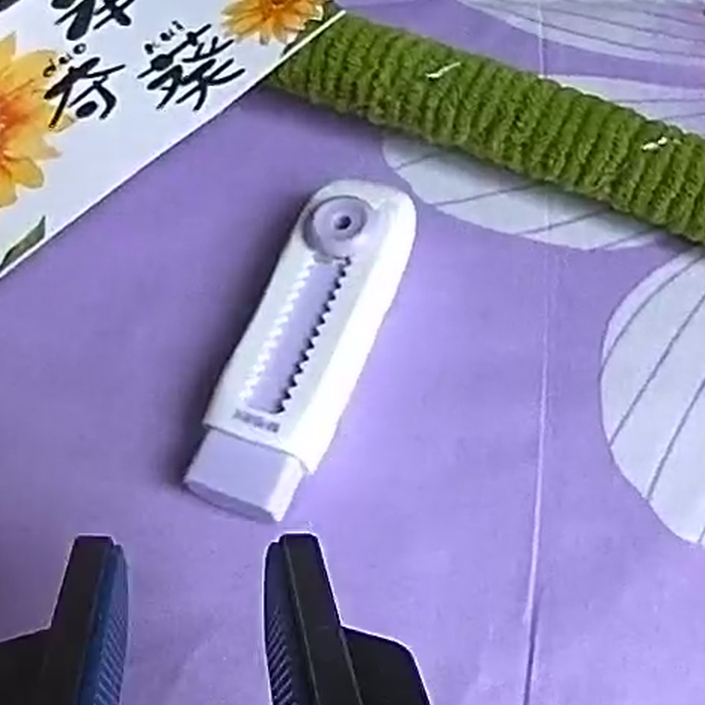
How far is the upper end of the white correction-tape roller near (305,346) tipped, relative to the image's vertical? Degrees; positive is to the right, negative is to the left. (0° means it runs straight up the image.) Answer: 26
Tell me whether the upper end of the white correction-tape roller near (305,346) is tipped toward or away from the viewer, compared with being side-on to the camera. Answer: Away
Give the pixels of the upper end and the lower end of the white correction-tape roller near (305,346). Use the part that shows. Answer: (382,182) and (225,509)
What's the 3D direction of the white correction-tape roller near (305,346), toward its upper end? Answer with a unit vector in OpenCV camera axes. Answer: (0.39, -0.85, 0.34)
